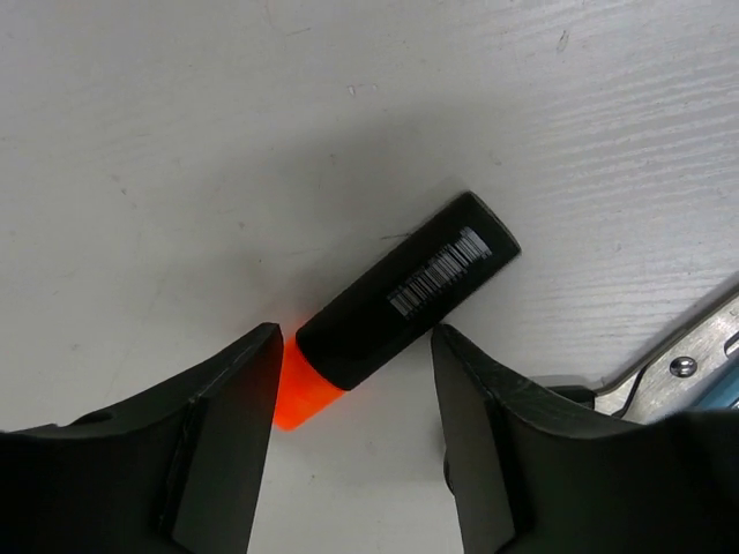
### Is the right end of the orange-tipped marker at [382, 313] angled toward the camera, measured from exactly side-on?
Yep

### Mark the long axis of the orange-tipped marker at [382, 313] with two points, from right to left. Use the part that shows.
[494, 215] and [267, 413]

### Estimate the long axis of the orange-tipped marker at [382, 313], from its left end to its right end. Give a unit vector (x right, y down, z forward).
x=0.69, y=-0.64, z=-0.34

